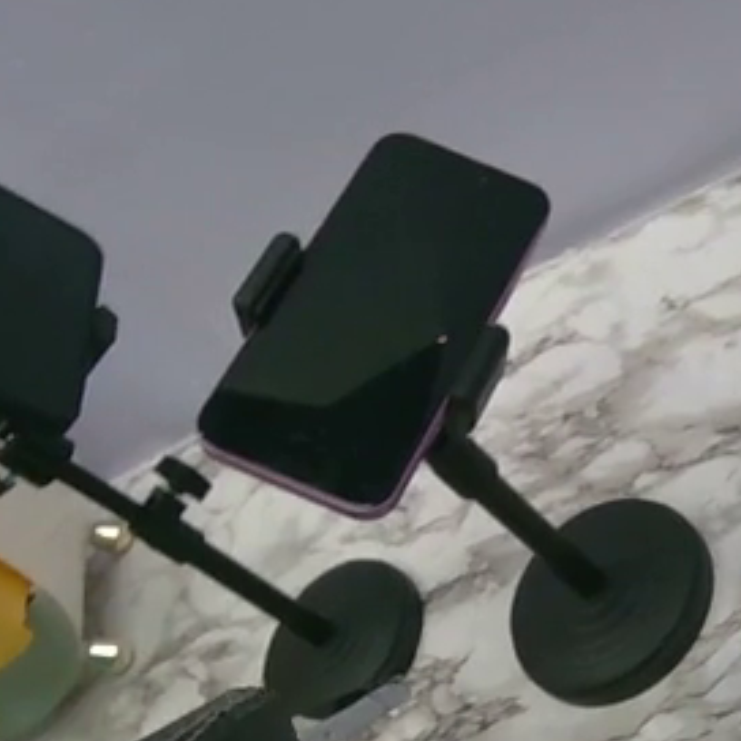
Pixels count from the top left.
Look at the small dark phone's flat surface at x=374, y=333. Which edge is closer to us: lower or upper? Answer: lower
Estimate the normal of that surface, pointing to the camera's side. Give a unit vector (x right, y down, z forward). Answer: [-0.07, -0.51, -0.86]
